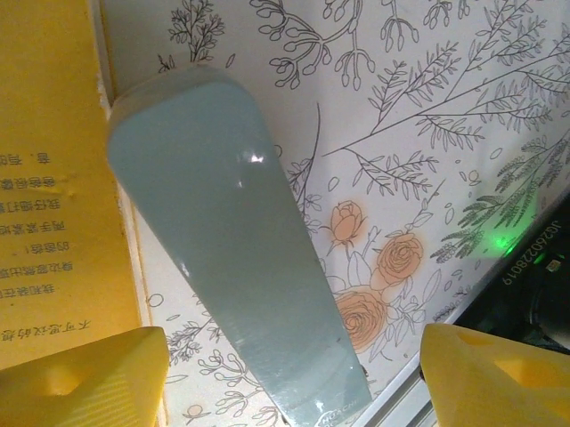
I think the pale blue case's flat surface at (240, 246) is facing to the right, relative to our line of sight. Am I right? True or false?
True

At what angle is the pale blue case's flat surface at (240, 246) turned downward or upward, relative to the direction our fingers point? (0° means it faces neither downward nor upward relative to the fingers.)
0°

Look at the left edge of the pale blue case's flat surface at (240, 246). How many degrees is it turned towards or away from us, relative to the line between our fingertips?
17° towards us

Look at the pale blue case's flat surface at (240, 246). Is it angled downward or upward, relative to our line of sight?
Downward

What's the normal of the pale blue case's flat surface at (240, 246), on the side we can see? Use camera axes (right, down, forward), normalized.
[0.28, 0.42, -0.87]

